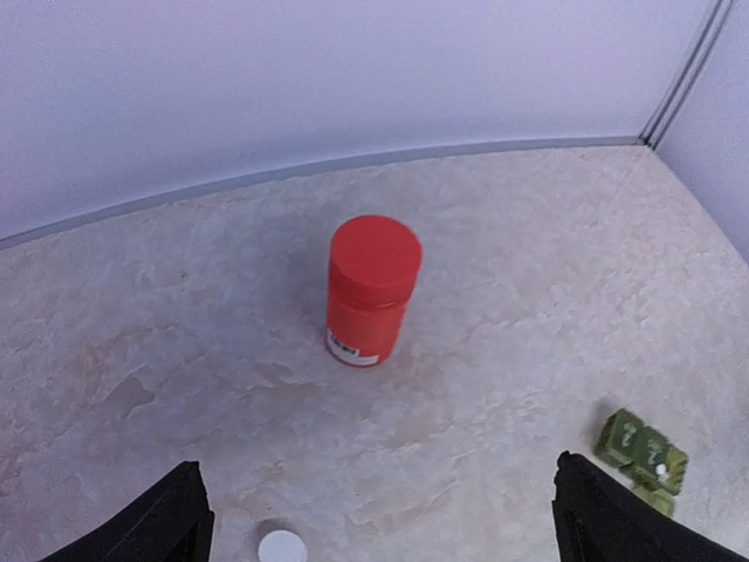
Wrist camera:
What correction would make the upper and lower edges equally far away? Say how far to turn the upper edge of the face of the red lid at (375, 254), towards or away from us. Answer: turn it towards us by 37°
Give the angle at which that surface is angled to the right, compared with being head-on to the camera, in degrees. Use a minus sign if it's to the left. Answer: 8
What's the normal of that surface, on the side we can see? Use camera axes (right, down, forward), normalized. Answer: [0.11, -0.55, -0.83]
